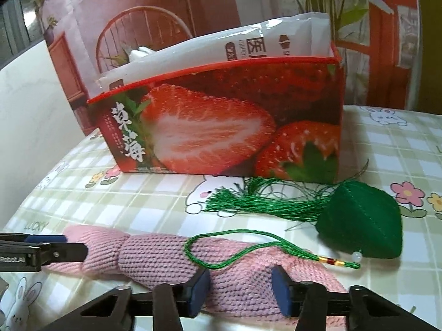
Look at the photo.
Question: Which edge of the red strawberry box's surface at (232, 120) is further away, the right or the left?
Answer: left

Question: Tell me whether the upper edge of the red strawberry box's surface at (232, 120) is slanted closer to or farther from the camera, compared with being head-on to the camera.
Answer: closer

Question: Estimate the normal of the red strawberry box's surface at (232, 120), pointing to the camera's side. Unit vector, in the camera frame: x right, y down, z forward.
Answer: [-0.36, 0.58, -0.73]

